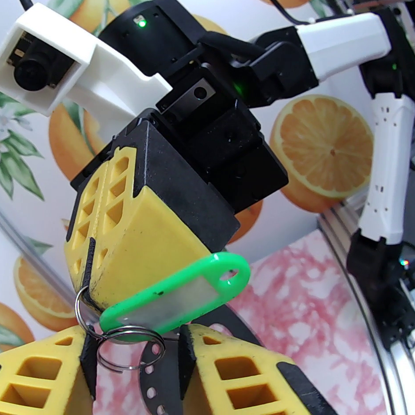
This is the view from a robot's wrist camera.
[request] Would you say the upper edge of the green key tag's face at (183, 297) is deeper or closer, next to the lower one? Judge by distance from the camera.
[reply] Closer
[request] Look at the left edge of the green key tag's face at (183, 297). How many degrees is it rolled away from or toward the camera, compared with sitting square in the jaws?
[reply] 2 deg toward
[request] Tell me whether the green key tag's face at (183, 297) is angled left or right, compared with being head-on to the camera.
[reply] Right
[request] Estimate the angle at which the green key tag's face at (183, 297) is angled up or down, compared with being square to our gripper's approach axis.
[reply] 0 deg
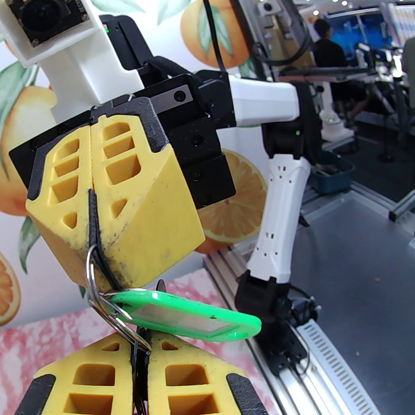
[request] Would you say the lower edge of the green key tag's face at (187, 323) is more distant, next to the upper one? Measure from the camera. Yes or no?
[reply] Yes
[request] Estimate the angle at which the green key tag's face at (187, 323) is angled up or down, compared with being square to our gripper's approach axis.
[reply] 14 deg down
